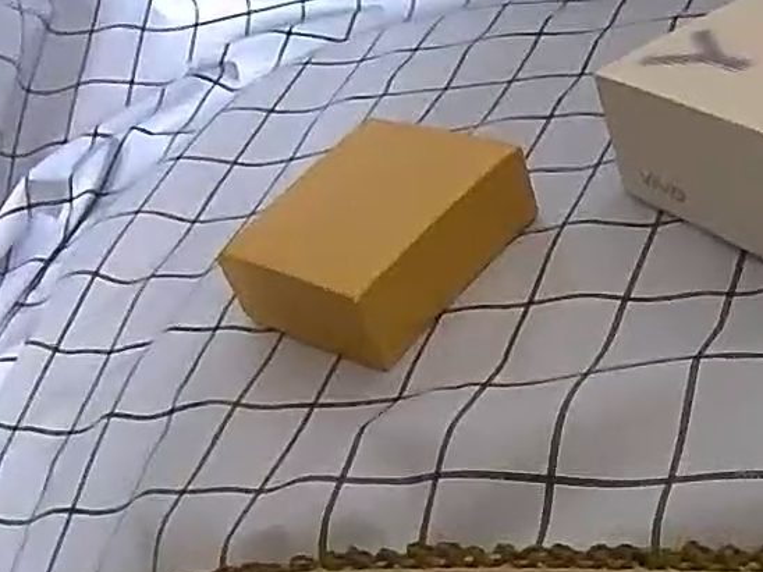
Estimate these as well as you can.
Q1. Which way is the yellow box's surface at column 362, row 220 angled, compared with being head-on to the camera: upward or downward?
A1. up

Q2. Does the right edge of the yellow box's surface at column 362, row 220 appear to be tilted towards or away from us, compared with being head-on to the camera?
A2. towards

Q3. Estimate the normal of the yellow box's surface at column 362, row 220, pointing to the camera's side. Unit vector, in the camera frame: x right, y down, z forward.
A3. [-0.37, -0.72, -0.59]

